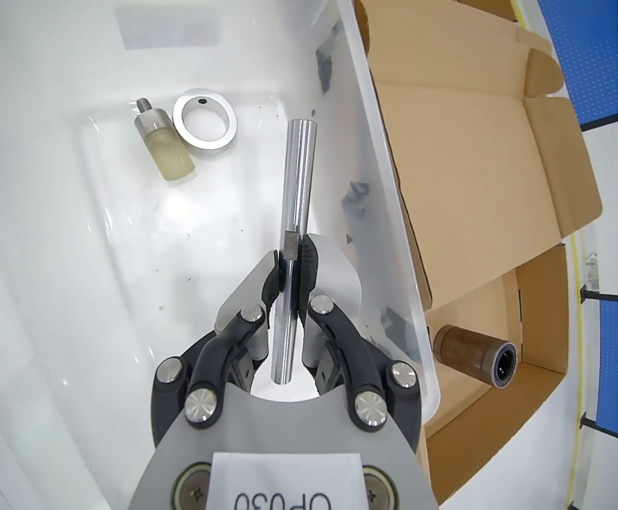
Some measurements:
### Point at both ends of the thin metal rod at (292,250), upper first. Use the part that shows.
(302,119) and (280,384)

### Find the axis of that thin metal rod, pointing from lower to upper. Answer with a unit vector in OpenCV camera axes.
[0.09, -0.98, -0.20]

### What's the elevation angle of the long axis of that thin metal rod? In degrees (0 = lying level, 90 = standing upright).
11 degrees.

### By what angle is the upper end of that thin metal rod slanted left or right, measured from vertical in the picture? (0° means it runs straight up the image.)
Right by 5 degrees.

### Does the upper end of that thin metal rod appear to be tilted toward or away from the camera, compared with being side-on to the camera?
Toward.

